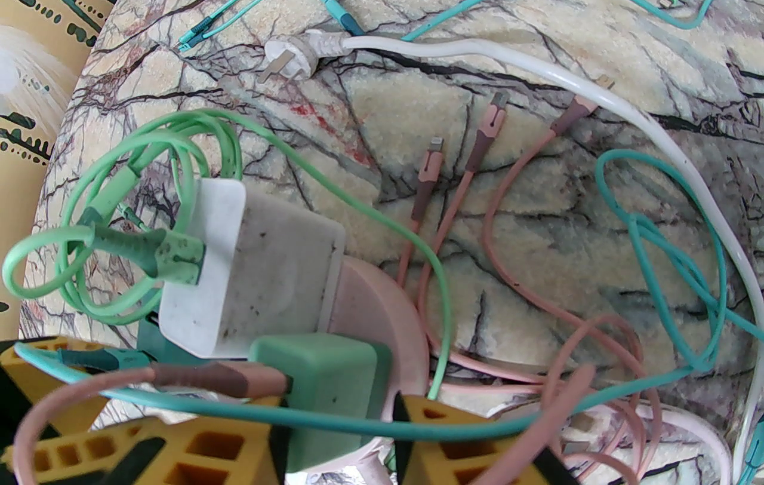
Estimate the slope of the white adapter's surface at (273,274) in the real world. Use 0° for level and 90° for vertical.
79°
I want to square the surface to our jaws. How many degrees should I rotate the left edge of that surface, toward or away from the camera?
turn it away from the camera by 49°
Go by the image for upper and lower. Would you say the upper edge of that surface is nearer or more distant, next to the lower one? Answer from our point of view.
nearer
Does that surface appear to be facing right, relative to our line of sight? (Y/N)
Y
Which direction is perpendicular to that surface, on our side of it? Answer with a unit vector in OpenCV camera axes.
x=0.81, y=0.08, z=-0.58
